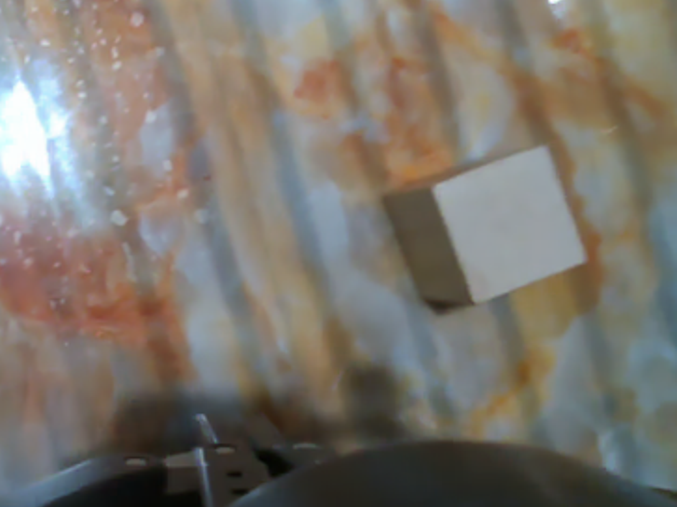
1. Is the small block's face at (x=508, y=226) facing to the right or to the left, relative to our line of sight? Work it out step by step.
Normal (right, down, forward): [0.32, 0.01, -0.95]
Result: right
